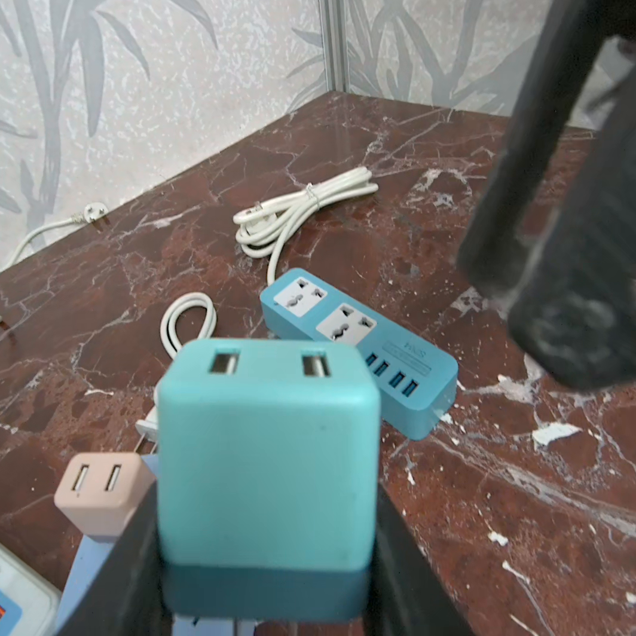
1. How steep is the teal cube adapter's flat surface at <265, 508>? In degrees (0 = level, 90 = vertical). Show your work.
Normal (right, down, forward): x=0.09, y=0.23, z=-0.97
Up: x=-0.12, y=-0.69, z=-0.71
Result: 58°
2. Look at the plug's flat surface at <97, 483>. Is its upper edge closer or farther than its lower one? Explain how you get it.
Normal (right, down, forward): x=-0.11, y=-0.68, z=-0.72
Result: Farther
